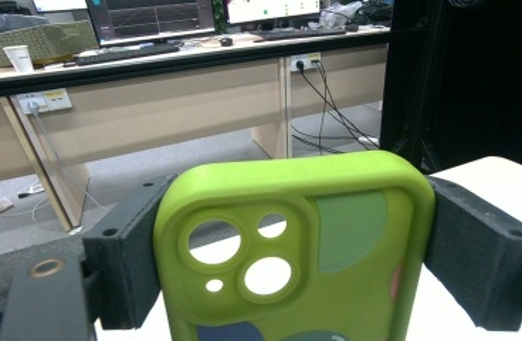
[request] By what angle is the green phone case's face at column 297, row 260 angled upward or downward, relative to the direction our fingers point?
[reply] 1 deg down
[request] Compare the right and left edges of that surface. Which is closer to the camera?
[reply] left
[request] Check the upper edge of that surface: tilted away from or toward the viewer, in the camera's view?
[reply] toward
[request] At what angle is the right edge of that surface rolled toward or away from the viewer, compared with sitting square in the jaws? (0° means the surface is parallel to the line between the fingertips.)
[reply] 8 deg away
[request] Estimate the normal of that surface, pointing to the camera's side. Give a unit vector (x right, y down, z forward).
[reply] (0.12, 0.31, -0.94)
